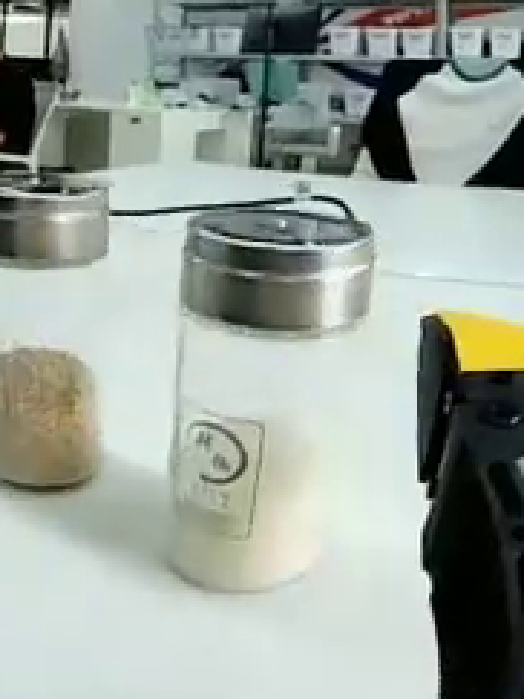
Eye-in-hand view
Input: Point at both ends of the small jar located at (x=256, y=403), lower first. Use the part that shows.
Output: (x=232, y=591) and (x=271, y=210)
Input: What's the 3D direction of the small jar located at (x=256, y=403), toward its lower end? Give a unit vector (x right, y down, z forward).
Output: (-0.06, 0.92, 0.39)
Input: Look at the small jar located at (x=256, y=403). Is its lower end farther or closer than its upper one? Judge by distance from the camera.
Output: Farther.
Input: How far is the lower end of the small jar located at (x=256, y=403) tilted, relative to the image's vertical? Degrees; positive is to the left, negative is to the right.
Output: 6
